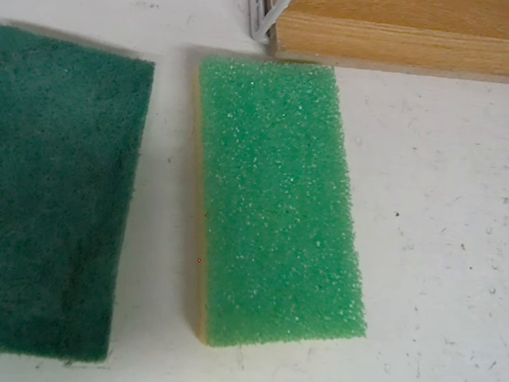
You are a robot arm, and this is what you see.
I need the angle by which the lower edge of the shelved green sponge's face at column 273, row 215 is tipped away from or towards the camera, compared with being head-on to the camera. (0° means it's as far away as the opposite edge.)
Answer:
9° towards.
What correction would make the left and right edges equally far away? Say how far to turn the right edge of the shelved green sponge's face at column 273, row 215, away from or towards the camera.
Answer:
Turn it 23° towards the camera.
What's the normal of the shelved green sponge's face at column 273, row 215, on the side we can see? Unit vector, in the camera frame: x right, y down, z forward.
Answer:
(0.35, -0.20, -0.92)
